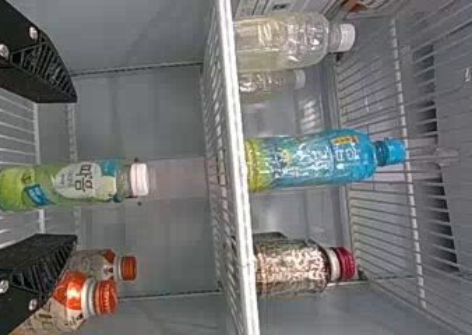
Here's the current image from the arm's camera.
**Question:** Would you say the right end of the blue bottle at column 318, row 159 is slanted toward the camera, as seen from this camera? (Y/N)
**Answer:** N

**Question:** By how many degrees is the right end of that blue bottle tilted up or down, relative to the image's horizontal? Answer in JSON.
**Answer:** {"direction": "up", "degrees": 5}

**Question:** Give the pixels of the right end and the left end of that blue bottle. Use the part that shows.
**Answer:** column 405, row 152 and column 246, row 166

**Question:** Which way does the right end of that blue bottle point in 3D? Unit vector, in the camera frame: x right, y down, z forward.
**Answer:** x=0.98, y=-0.09, z=0.19

